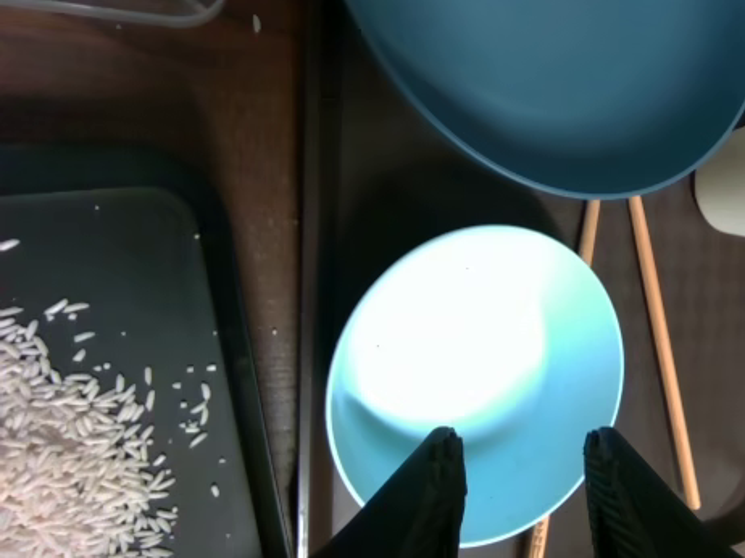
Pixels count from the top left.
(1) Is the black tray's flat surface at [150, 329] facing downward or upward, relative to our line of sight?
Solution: Down
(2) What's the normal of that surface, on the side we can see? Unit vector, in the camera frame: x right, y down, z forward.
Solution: (0.24, 0.09, -0.97)
